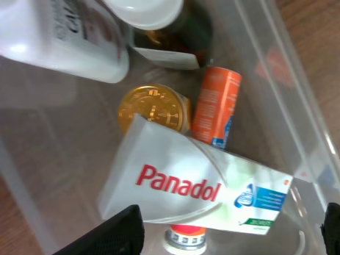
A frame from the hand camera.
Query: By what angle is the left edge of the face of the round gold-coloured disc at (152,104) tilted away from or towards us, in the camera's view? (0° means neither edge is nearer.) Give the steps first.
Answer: Normal (right, down, forward): (-0.16, -0.01, -0.99)
Result: Away by 13 degrees.
